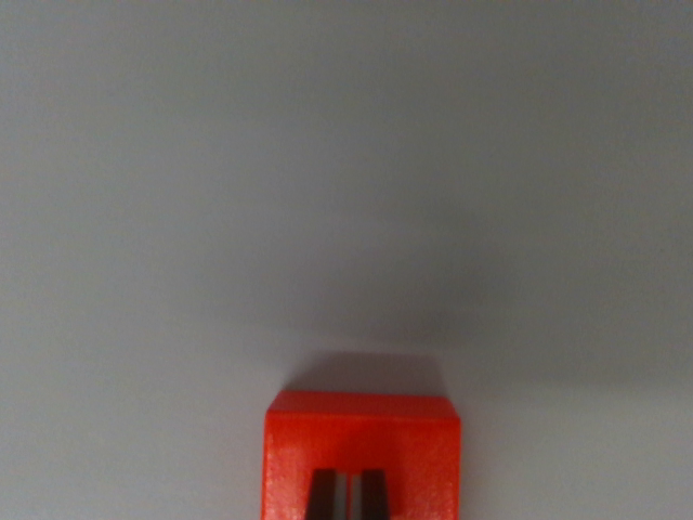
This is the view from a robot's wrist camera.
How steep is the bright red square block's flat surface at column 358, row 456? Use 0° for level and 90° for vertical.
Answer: 2°.
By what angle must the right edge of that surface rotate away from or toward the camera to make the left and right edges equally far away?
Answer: 0°.
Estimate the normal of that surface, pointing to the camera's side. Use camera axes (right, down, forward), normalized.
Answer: [-0.02, -0.01, -1.00]
